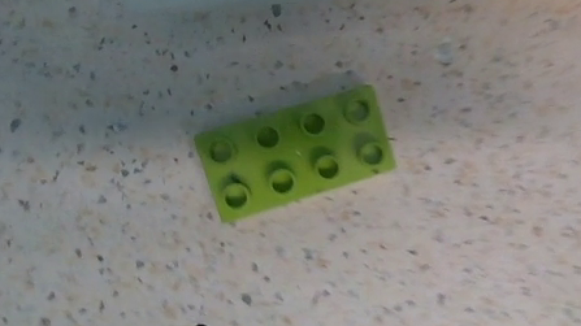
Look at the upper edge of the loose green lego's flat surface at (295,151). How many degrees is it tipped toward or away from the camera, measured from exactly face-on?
0°

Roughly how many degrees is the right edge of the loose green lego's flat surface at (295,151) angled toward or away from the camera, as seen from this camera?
0°

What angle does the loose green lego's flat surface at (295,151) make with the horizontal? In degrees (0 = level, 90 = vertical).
1°

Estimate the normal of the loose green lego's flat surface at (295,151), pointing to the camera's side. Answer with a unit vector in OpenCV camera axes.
[0.00, 0.03, -1.00]

